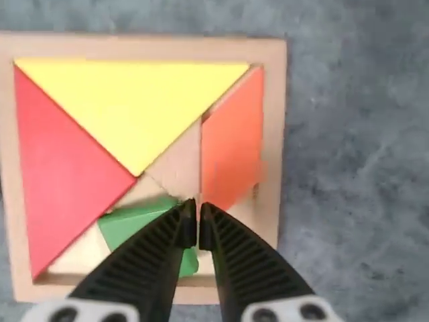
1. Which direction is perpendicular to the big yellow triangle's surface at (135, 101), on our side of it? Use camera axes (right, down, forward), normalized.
x=0.01, y=0.13, z=-0.99
